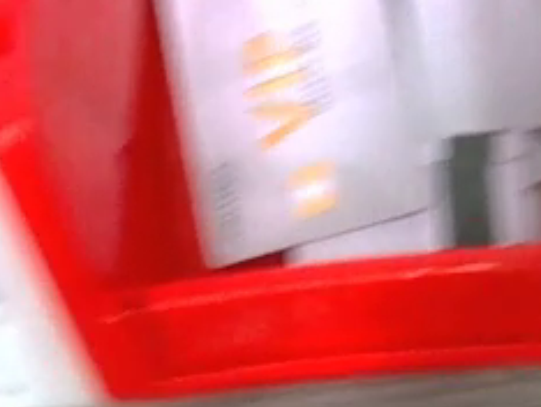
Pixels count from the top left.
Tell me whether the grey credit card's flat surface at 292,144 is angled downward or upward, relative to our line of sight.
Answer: up
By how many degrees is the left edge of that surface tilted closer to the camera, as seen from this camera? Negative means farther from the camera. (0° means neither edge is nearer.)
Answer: -12
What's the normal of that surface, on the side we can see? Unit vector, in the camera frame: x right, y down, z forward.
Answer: x=-0.21, y=-0.32, z=-0.92
